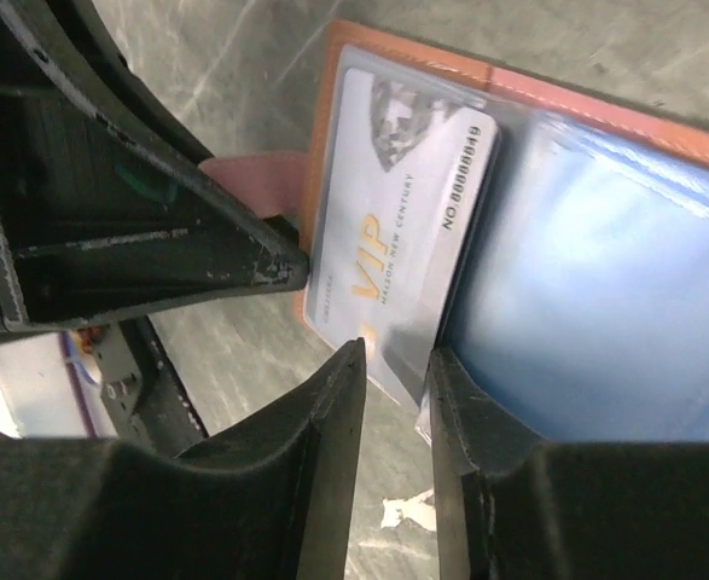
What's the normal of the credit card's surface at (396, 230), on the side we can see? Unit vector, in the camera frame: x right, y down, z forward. (-0.76, 0.21, -0.61)
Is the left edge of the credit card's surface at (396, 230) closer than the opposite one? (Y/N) N
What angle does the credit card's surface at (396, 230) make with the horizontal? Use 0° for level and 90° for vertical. 2 degrees
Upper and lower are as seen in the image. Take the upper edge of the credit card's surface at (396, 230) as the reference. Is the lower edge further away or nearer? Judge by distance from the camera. Further away
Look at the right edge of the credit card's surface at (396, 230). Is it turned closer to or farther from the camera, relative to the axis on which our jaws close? Closer
